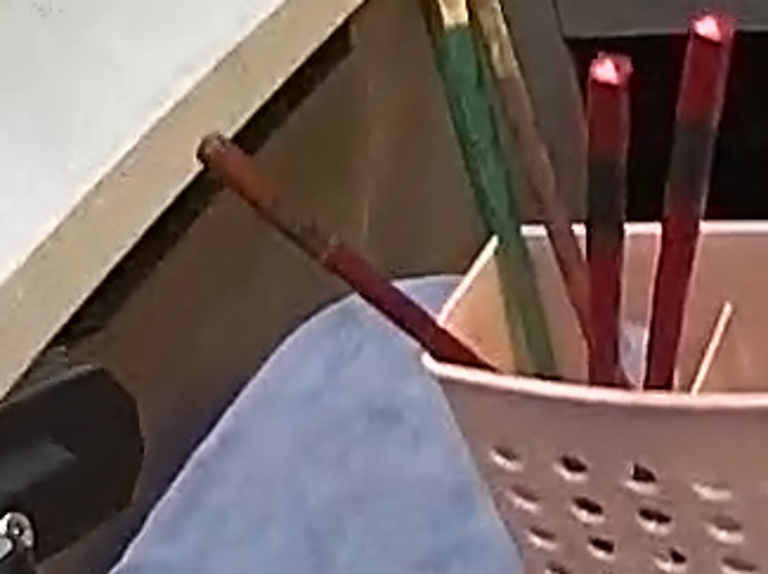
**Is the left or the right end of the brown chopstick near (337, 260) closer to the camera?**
The left end.

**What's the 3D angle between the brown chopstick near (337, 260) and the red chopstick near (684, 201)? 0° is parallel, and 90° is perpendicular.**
43 deg.

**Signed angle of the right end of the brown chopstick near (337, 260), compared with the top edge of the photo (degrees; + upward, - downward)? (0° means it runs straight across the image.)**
-39

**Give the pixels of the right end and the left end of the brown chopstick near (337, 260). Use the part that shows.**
(481, 373) and (198, 143)

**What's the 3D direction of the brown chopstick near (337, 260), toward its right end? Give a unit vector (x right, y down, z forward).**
[0.71, 0.55, 0.44]

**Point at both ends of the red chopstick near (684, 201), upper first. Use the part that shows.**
(716, 14) and (657, 389)

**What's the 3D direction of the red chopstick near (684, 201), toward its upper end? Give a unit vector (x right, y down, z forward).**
[-0.04, -0.69, -0.72]

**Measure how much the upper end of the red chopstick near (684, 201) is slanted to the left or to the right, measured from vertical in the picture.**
To the right by 9 deg.

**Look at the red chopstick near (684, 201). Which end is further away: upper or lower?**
The lower end.

